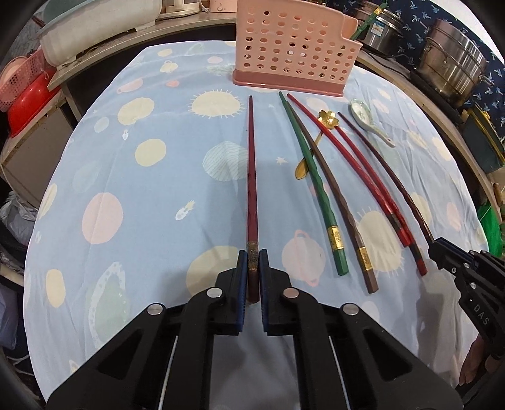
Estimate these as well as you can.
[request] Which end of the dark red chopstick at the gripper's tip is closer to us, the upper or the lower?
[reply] lower
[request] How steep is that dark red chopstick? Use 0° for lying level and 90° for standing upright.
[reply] 4 deg
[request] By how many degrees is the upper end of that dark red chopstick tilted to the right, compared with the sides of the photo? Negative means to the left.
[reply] -1
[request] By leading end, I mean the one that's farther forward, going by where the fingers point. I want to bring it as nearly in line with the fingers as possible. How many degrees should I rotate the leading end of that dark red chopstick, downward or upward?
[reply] turn it 43 deg down
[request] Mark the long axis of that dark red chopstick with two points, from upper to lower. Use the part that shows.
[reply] (x=250, y=96) and (x=253, y=302)
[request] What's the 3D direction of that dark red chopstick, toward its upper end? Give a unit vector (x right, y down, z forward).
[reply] x=-0.01, y=-0.85, z=0.53
